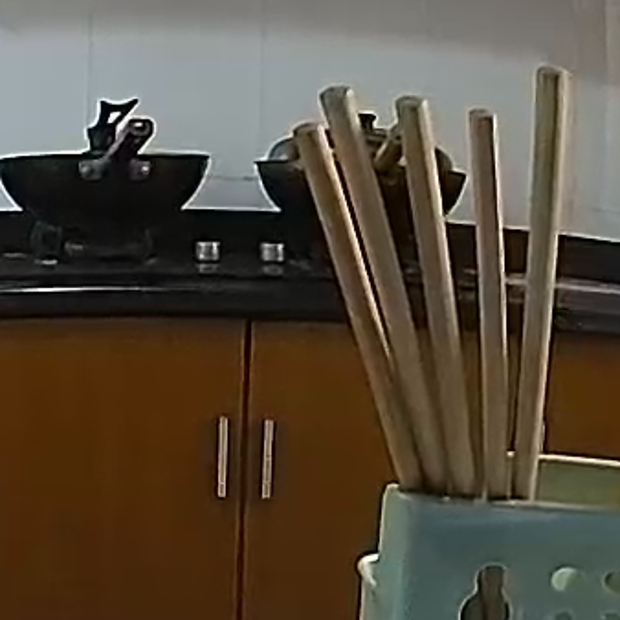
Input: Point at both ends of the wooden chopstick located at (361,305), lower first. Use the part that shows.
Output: (410,490) and (306,122)
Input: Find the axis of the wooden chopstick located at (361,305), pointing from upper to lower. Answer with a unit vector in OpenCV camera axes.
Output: x=0.25, y=0.84, z=0.48
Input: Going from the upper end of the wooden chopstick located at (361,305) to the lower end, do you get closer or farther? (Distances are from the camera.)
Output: Farther
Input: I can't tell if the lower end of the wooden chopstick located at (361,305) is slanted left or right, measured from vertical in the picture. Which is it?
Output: Right
